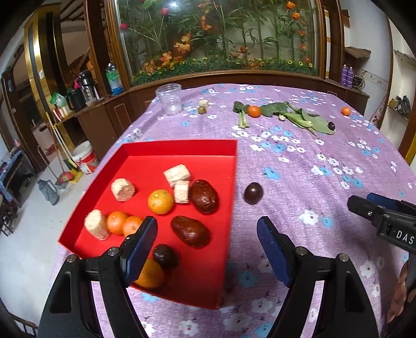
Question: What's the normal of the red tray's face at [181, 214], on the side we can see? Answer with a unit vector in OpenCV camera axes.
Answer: (-0.11, -0.73, -0.67)

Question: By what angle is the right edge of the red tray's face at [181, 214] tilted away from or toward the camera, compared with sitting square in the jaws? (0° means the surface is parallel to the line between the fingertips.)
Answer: toward the camera by 7 degrees

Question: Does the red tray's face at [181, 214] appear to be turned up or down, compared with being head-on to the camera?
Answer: up

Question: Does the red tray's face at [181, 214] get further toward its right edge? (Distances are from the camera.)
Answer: nope

